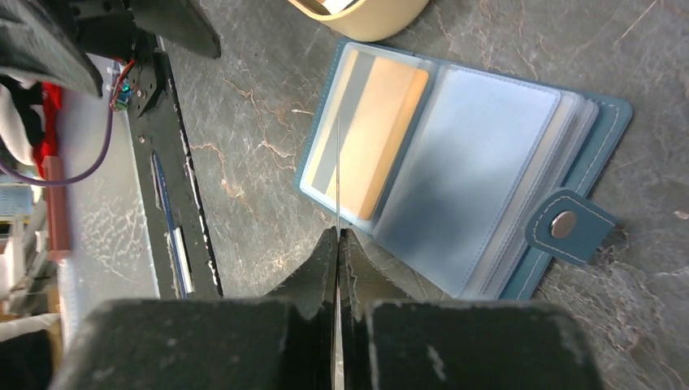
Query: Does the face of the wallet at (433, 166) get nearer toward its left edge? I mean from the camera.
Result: No.
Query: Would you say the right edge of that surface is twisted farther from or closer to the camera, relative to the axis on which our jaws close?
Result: Closer to the camera.
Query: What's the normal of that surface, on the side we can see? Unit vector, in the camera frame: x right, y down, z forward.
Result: x=-0.66, y=-0.04, z=-0.75
